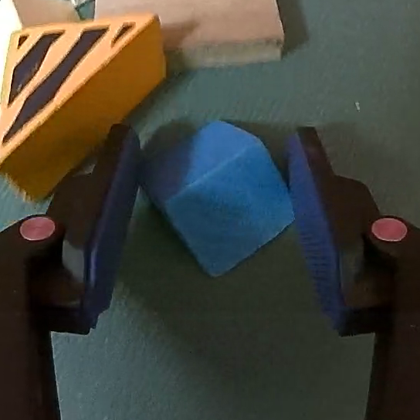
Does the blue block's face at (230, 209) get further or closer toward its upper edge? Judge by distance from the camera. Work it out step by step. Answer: Normal (right, down, forward): (0.30, 0.28, -0.91)
Result: closer
